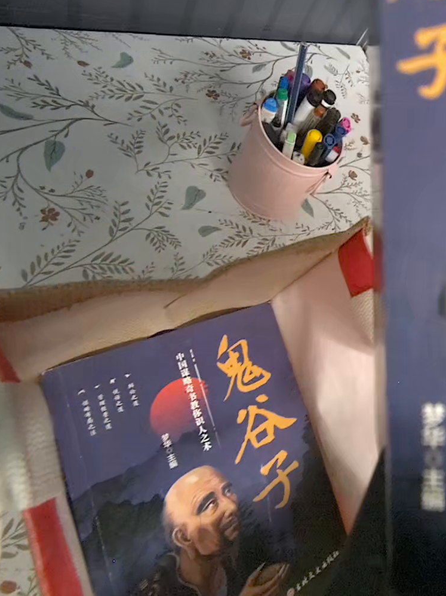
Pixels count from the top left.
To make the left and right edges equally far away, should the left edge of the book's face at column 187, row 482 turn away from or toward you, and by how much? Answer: Turn it away from me by 6°
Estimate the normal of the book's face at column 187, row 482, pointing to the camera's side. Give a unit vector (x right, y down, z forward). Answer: (0.14, -0.18, -0.97)
